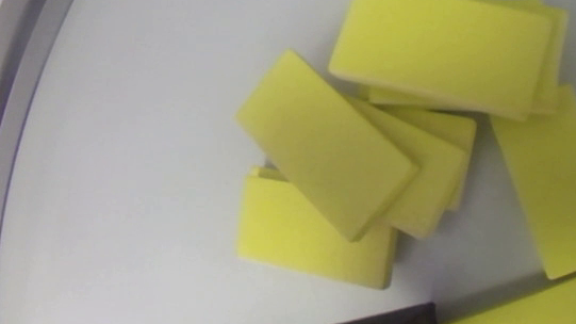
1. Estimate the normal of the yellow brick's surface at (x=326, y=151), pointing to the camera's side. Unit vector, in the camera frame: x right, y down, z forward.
x=-0.47, y=-0.12, z=-0.87
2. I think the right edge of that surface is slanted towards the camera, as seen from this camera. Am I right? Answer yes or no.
yes
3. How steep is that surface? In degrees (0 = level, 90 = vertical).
1°
